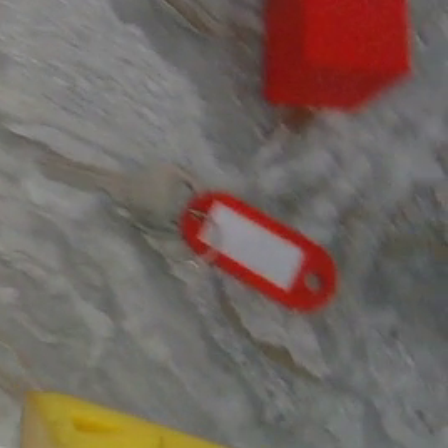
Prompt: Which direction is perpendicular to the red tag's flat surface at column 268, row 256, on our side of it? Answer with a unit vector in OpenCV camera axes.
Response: [0.39, -0.23, -0.89]

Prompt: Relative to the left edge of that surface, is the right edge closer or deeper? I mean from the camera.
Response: Deeper.

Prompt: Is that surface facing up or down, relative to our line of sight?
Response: Up.

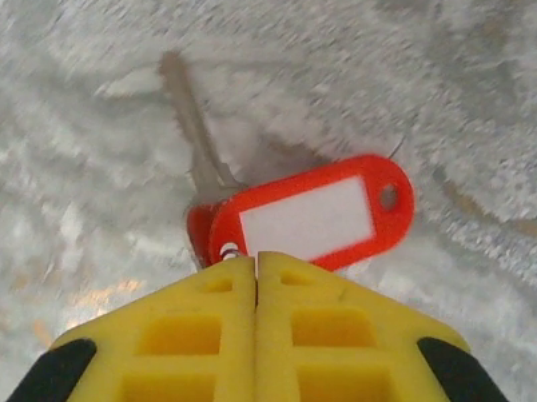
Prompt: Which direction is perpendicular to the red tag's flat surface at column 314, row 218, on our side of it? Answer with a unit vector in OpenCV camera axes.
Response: [0.23, 0.12, -0.96]

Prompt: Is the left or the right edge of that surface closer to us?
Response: Left.

